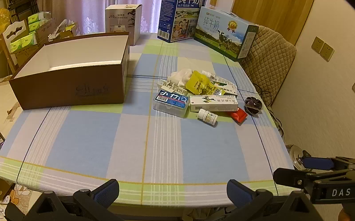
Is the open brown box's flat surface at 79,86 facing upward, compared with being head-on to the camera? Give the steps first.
Normal (right, down, forward): (0.15, 0.71, -0.69)
Result: no
